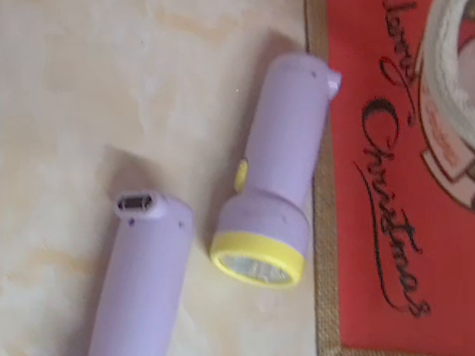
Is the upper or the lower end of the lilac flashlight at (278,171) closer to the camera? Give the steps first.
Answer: Ends: upper (305,52); lower (253,284)
Axis, lower to upper (right, down, forward): (0.21, -0.85, 0.49)
Result: The lower end.
